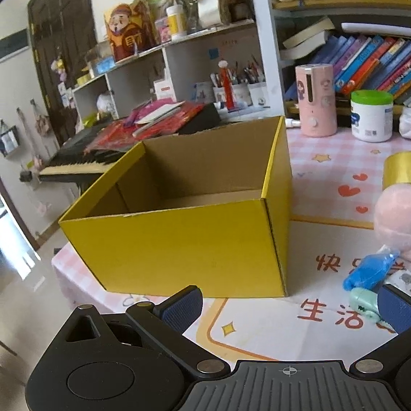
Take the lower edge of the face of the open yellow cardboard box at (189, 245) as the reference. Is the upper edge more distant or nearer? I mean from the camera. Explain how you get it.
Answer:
Normal (right, down, forward): (-0.27, 0.59, -0.76)
Result: nearer
